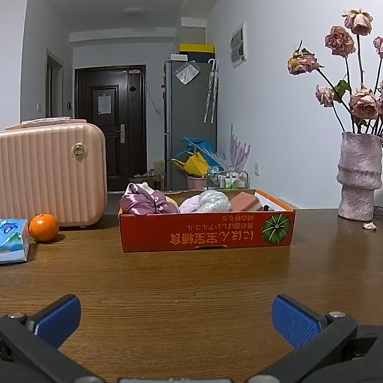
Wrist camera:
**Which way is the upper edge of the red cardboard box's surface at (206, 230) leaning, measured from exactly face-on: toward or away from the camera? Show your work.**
Normal (right, down, forward): [0.13, 0.24, -0.96]
Result: Toward

